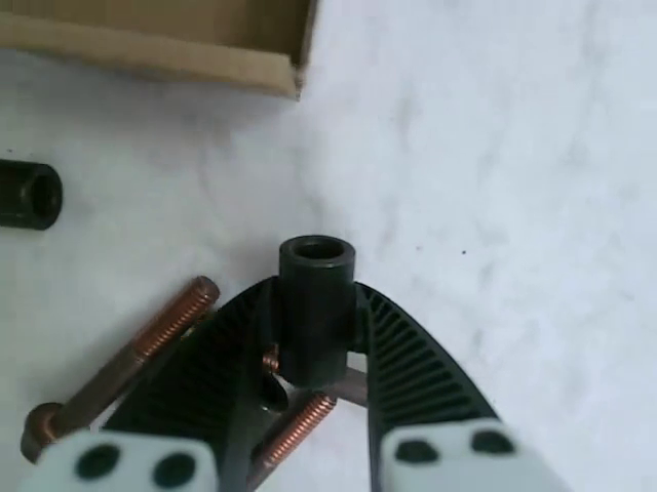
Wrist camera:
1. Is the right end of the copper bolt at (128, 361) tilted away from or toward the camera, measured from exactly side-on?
Toward
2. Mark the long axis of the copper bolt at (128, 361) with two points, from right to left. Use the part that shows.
(213, 282) and (26, 457)
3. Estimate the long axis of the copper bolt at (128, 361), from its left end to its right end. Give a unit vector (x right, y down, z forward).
[0.73, -0.67, -0.09]
